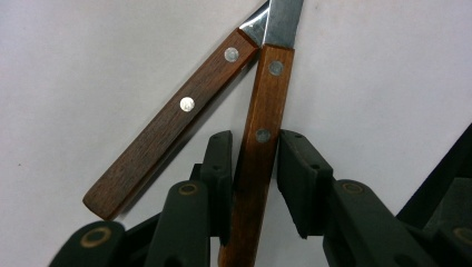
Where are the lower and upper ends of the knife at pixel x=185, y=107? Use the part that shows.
x=94, y=213 and x=272, y=8

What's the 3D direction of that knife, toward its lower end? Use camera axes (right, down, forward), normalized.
[-0.66, 0.75, 0.03]

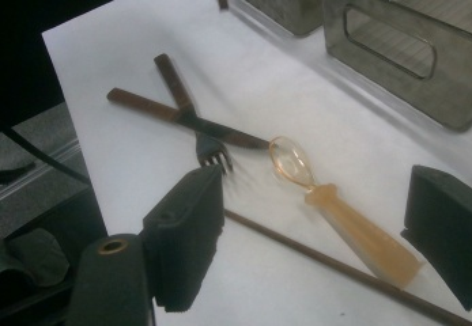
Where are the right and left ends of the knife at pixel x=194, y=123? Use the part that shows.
x=267, y=149 and x=108, y=91

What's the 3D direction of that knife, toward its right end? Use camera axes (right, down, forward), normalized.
[0.79, 0.32, -0.52]

